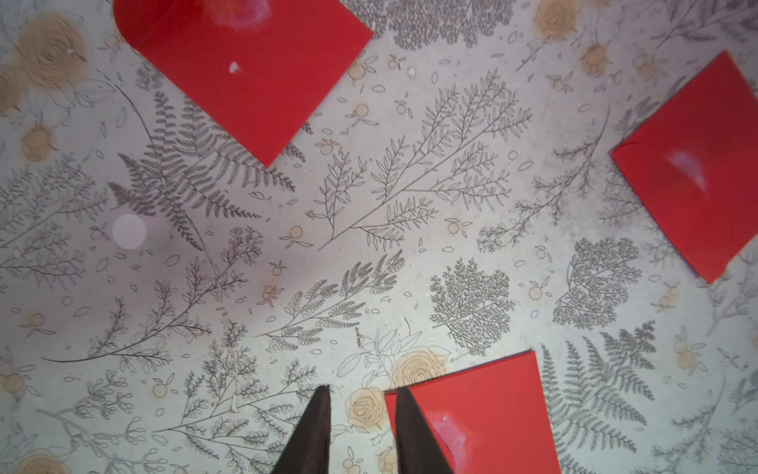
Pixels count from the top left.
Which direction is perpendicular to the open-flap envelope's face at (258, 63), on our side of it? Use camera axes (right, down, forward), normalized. x=0.08, y=-0.01, z=-1.00
